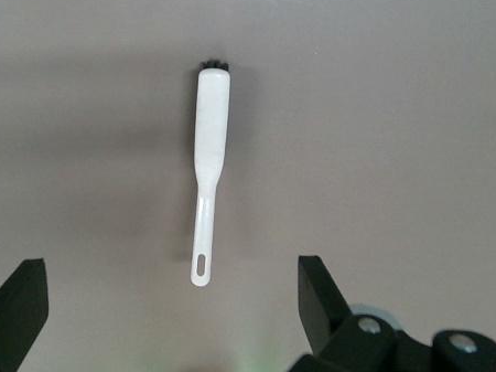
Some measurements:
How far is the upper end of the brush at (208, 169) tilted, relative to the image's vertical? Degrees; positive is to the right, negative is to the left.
4
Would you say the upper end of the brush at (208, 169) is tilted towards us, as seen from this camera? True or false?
true
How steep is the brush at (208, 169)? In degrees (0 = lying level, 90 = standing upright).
2°
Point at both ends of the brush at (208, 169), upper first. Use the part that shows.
(216, 60) and (199, 286)
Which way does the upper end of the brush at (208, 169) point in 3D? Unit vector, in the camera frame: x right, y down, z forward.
x=0.10, y=-0.92, z=-0.38
